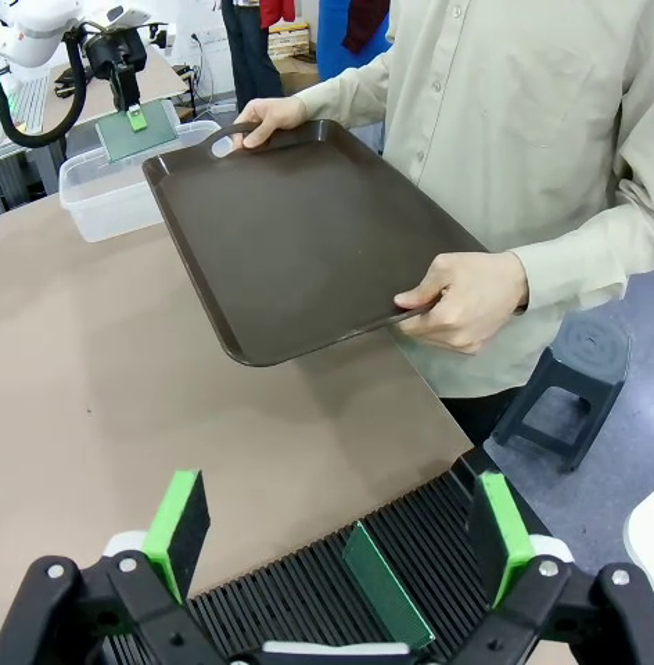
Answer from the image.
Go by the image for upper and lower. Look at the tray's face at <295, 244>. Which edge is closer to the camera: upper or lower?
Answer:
Lower.
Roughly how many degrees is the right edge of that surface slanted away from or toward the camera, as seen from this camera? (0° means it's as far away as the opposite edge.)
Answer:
1° away.
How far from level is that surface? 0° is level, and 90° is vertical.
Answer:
3°.
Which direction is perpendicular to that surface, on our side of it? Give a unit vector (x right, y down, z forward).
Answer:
(0.06, -0.66, -0.75)
